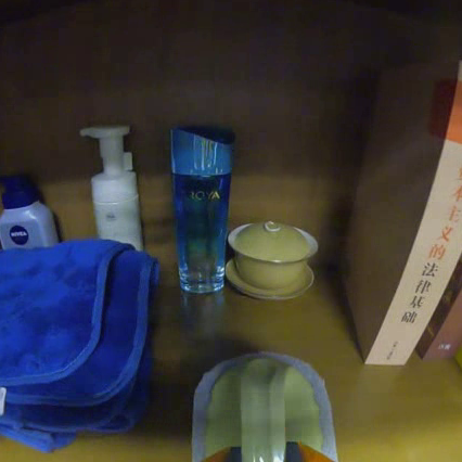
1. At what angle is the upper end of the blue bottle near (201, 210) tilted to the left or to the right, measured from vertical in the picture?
0 deg.
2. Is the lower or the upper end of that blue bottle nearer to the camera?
Upper.
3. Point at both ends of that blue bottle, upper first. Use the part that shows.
(202, 127) and (202, 293)
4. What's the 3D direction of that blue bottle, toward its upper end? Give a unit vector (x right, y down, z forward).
(0.04, -0.86, -0.51)
